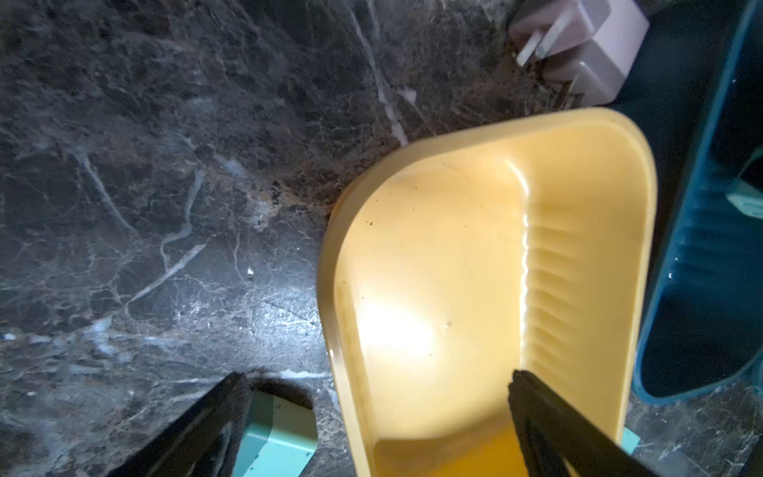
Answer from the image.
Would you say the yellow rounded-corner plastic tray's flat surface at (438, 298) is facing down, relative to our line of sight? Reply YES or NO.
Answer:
YES
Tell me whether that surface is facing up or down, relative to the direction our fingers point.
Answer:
Up.
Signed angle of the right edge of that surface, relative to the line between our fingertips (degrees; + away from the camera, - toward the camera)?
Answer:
16
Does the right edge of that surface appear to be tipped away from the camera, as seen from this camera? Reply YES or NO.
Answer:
YES
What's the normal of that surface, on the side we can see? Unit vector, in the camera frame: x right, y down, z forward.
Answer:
x=0.29, y=0.26, z=-0.92
